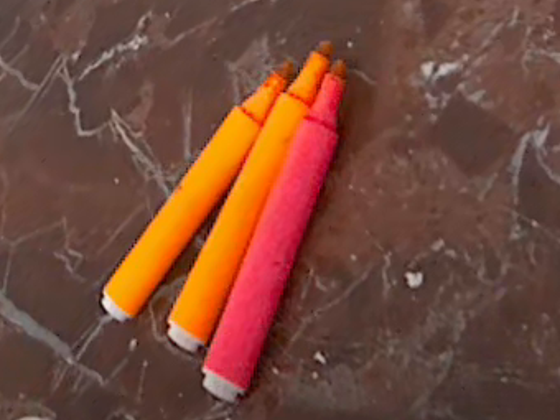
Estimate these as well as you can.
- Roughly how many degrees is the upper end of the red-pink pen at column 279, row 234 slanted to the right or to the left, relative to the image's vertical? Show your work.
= Ends: upper column 339, row 76; lower column 218, row 398
Result: to the right by 21°
